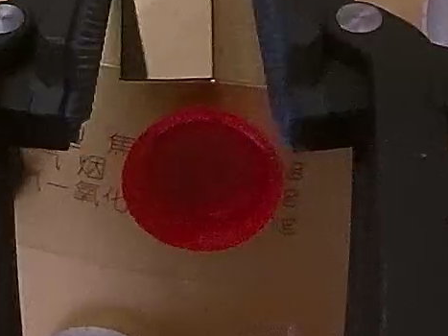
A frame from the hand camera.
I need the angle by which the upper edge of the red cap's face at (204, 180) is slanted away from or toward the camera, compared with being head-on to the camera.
8 degrees toward.

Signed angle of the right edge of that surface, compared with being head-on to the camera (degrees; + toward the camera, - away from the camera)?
7

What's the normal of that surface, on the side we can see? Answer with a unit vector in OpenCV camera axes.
(-0.08, 0.12, -0.99)

